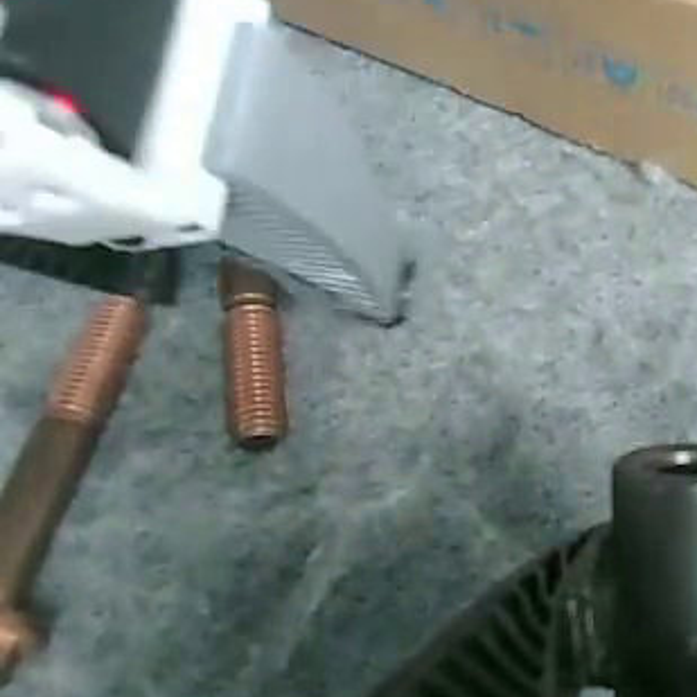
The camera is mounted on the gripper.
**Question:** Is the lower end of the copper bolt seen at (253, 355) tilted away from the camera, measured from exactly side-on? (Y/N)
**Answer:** N

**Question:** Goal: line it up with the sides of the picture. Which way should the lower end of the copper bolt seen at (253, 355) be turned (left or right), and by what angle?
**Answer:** Turn it left by 4 degrees.

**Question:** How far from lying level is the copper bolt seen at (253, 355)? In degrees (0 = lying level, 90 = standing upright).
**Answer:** 6 degrees.

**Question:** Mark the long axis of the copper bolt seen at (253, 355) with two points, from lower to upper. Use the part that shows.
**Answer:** (259, 450) and (247, 260)

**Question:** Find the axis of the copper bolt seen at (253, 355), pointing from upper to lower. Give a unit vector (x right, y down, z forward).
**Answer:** (0.08, 0.87, -0.48)

